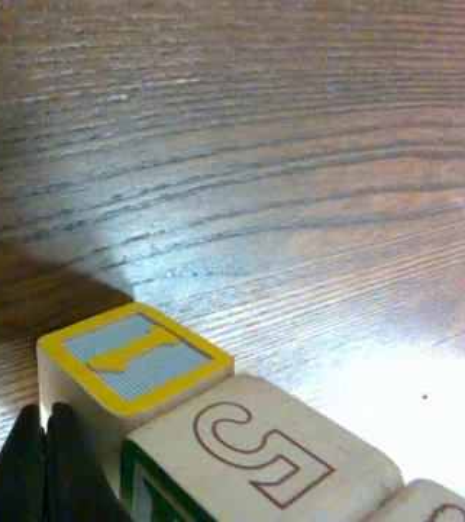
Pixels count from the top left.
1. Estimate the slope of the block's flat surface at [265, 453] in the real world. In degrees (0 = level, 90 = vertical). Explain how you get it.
Normal (right, down, forward): [0.19, -0.88, -0.43]
Up: [0.73, 0.34, -0.59]
Result: 85°
